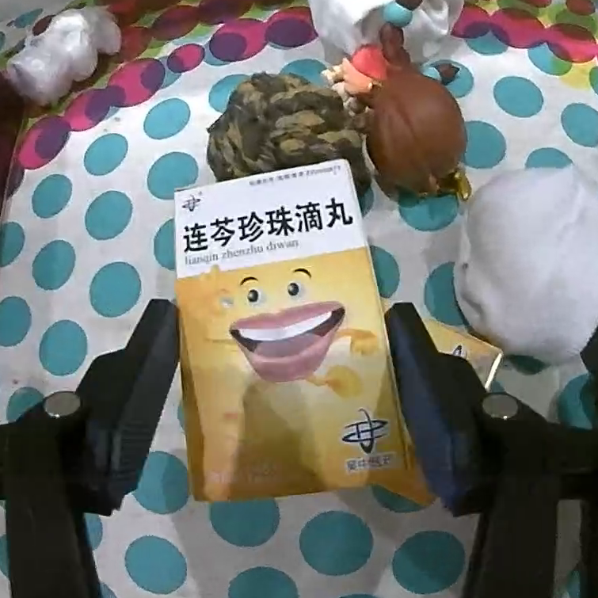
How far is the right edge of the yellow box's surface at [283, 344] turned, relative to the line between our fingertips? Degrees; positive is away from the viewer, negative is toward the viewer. -9
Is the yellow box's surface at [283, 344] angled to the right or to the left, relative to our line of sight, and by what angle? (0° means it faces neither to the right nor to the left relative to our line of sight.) 8° left
